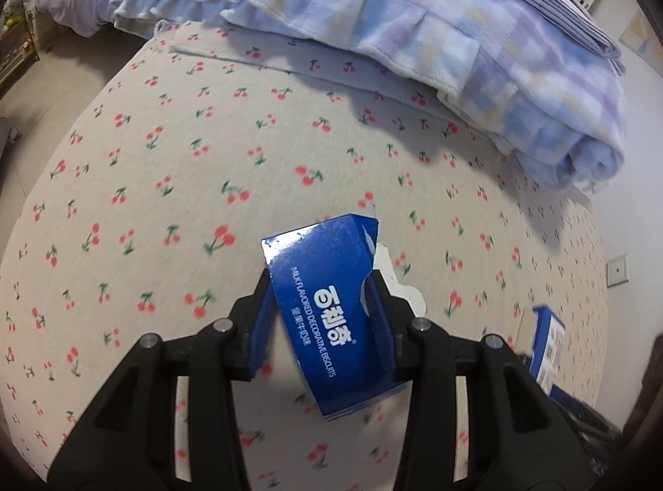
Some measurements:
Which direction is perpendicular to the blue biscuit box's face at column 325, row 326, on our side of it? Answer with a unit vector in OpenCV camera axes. (0.14, -0.21, -0.97)
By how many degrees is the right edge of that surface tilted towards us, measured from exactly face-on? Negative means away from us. -7
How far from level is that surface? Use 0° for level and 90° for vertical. 8 degrees
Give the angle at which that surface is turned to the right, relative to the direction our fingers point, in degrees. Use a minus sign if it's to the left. 6
